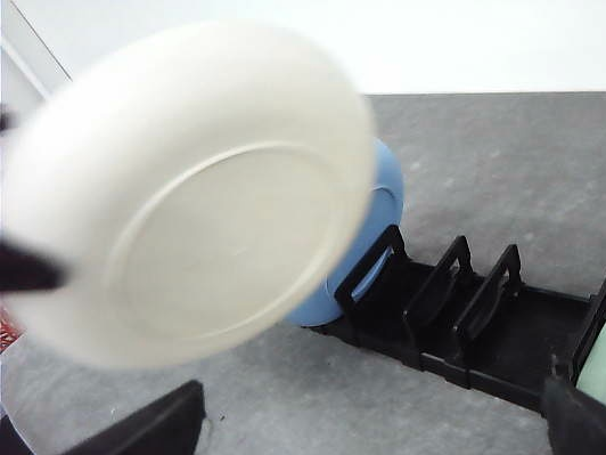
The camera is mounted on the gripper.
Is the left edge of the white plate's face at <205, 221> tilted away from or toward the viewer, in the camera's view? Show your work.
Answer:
Normal (right, down, forward): [0.53, 0.50, -0.69]
Result: Toward the viewer.
